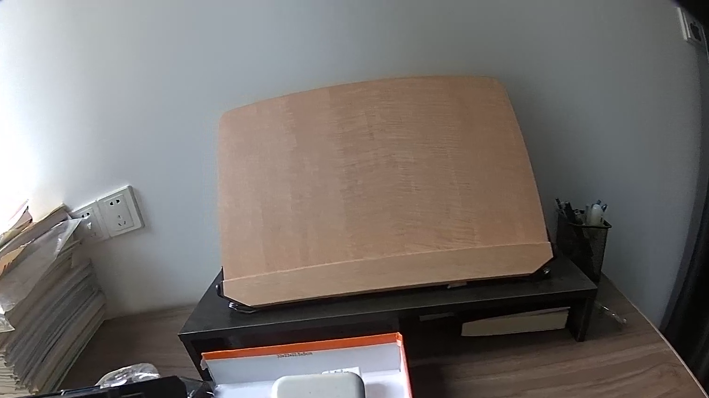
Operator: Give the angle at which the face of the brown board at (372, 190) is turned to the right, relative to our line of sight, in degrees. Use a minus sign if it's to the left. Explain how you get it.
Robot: Normal (right, down, forward): x=-0.09, y=-0.31, z=-0.95
Result: -3
